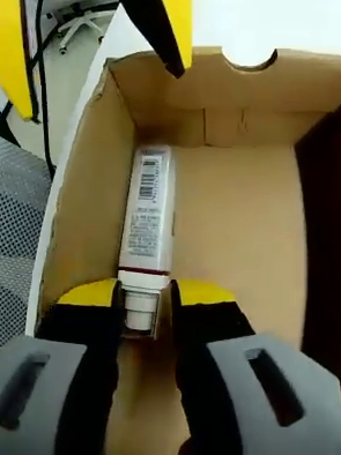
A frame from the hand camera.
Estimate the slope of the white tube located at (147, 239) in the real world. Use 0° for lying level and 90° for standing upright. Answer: 3°.
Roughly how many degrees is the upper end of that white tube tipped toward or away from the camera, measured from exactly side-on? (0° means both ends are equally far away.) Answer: 8° away.
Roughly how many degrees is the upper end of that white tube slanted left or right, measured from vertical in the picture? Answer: 6° right.
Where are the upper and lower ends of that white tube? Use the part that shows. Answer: (156, 145) and (137, 333)
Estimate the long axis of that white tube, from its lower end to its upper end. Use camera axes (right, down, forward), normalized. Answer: (0.07, -0.98, 0.18)
